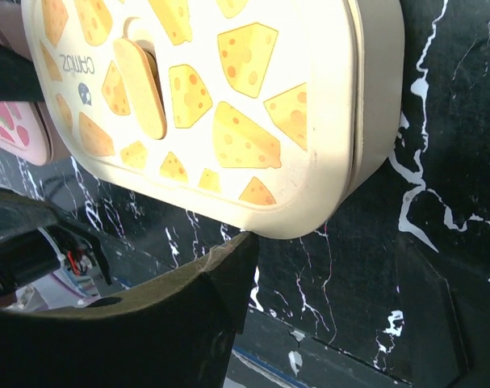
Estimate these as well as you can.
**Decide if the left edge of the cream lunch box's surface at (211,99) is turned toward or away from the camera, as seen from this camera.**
away from the camera

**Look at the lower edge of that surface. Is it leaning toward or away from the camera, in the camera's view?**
away from the camera

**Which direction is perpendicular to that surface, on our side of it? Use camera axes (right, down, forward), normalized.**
x=-0.68, y=0.33, z=-0.66

